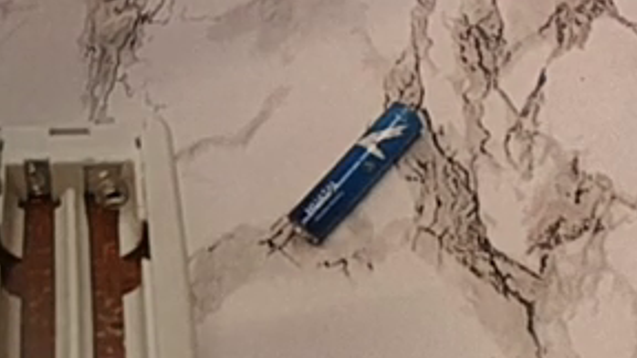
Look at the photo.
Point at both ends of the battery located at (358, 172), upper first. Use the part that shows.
(414, 109) and (300, 233)
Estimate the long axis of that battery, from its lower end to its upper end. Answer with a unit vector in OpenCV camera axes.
[0.68, -0.71, 0.19]
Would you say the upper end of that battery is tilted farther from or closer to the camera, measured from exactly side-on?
farther
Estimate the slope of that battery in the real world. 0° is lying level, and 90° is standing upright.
1 degree
